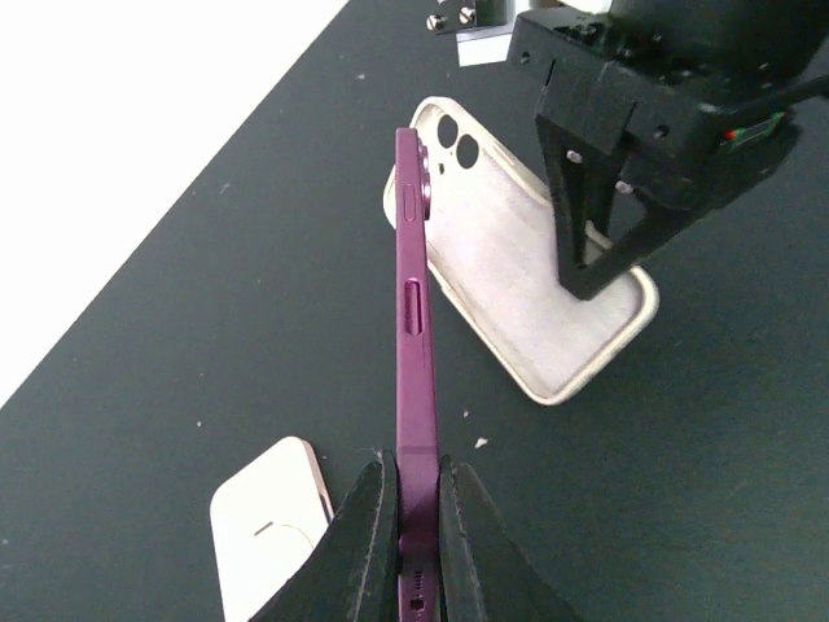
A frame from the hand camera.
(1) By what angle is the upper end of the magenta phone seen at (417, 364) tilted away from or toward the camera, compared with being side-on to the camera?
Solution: 42 deg away
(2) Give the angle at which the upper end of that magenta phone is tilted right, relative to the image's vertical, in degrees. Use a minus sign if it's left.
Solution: -1
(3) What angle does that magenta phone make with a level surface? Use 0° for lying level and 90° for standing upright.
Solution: 6 deg
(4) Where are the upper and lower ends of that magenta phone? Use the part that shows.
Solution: (411, 128) and (423, 621)
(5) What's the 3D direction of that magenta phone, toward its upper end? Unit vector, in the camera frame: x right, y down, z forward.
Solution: (-0.02, -0.78, 0.63)
